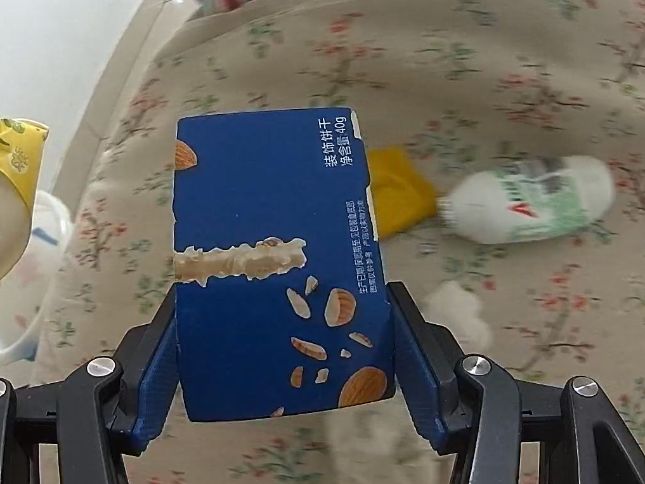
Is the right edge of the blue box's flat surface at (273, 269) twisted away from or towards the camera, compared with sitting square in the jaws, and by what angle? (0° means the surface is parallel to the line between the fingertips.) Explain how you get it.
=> Normal (right, down, forward): x=0.16, y=-0.18, z=-0.97
Line between the fingertips: x=1.00, y=0.00, z=0.09
Result: 4° away
